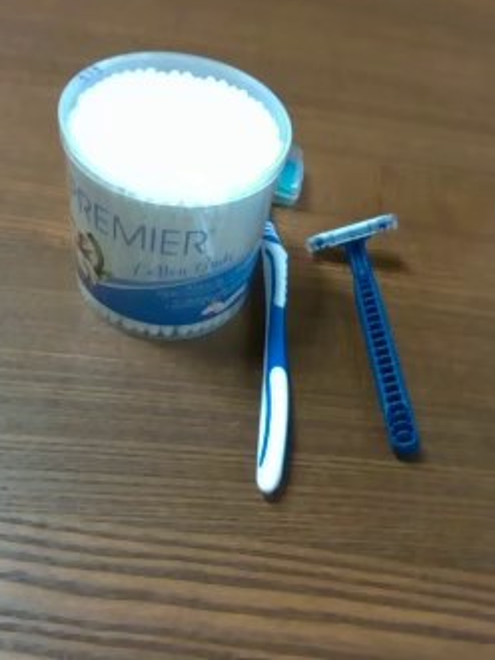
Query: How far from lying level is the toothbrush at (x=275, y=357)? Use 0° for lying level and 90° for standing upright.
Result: 2 degrees
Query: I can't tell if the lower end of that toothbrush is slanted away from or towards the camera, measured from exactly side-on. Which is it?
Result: towards the camera
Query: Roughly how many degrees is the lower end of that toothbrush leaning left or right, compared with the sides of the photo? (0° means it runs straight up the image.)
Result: 1 degree left
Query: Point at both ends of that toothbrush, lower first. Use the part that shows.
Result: (x=273, y=497) and (x=276, y=222)
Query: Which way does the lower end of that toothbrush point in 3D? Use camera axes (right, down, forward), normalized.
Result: x=-0.03, y=0.82, z=-0.58
